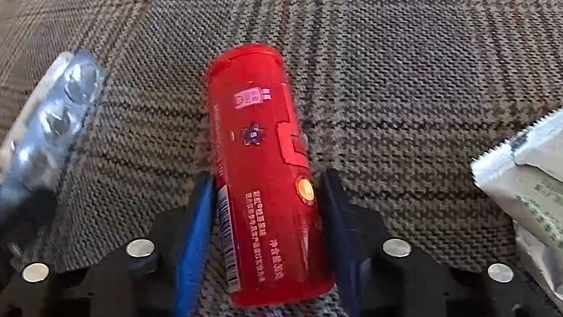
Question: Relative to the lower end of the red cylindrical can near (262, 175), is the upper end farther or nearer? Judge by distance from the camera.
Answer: farther

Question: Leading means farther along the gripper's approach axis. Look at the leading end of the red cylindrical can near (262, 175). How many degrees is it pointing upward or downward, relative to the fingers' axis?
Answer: up by 40°

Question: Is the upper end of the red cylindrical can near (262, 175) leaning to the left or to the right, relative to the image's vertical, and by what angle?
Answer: left by 9°

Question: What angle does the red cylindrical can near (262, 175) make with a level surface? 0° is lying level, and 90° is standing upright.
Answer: 0°

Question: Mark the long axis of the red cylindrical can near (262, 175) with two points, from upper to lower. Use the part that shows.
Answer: (242, 45) and (283, 303)

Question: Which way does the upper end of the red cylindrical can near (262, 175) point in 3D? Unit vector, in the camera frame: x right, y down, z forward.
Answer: [-0.17, -0.89, 0.42]

